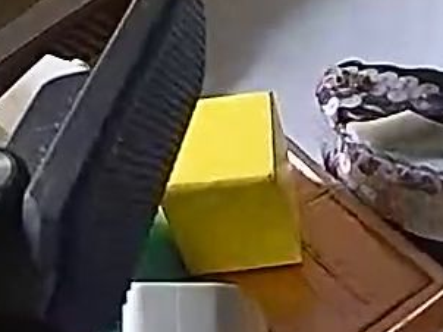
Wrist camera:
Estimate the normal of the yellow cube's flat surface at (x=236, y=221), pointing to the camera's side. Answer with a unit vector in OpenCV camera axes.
(-0.03, 0.72, -0.70)
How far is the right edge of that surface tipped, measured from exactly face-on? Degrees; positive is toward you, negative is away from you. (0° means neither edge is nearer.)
1
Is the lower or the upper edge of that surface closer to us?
Upper.
